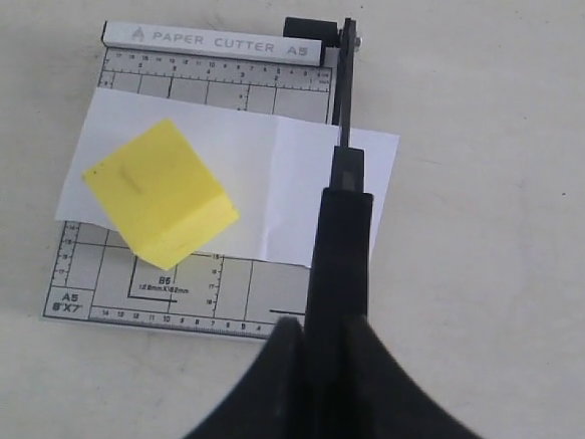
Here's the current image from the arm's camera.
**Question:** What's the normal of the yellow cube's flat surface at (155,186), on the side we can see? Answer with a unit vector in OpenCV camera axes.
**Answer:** [-0.06, -0.26, -0.96]

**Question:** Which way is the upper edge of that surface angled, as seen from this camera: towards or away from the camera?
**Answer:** away

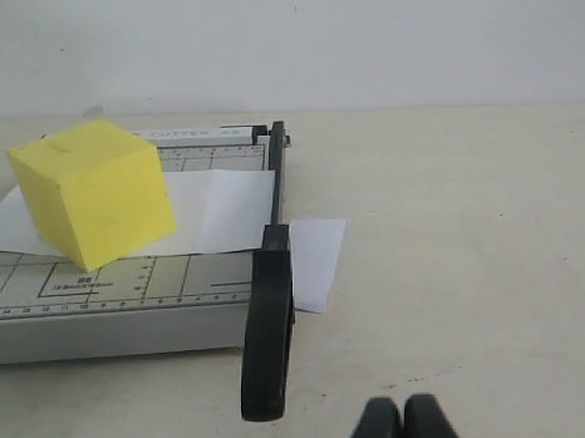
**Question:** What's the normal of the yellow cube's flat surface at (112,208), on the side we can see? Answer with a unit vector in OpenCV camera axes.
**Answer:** [0.68, 0.35, -0.64]

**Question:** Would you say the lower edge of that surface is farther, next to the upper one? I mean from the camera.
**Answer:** yes

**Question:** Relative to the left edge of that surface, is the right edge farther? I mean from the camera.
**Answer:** yes

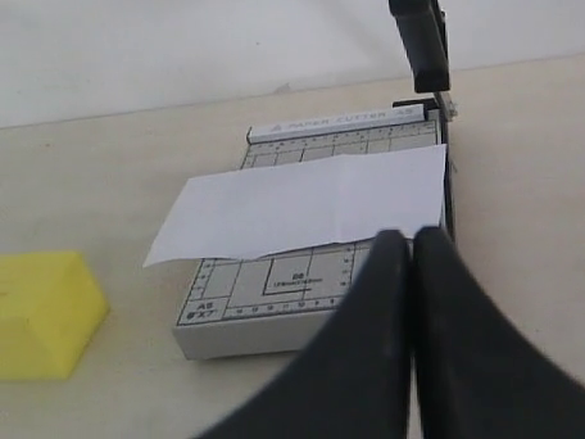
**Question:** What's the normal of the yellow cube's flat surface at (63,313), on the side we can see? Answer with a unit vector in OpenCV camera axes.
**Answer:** [0.93, -0.05, -0.36]

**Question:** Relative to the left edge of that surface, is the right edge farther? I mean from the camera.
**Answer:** yes

